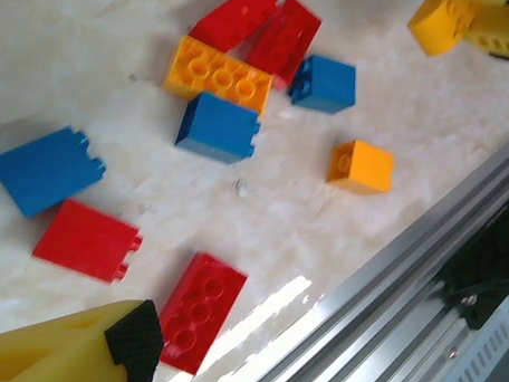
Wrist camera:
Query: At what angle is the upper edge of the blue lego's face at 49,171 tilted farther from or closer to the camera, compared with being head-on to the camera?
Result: 7° farther.
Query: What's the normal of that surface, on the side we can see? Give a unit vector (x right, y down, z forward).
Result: x=0.38, y=-0.09, z=-0.92
